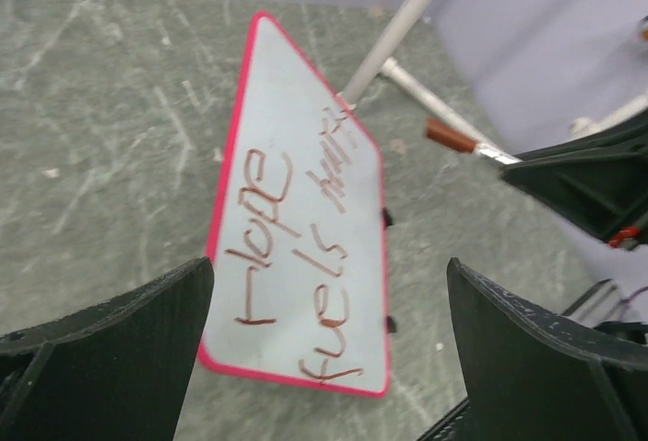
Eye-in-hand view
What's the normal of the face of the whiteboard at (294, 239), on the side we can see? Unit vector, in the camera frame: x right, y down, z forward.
x=0.83, y=-0.23, z=-0.50
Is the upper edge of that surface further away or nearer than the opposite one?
Further away.
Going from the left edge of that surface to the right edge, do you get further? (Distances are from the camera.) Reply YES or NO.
YES
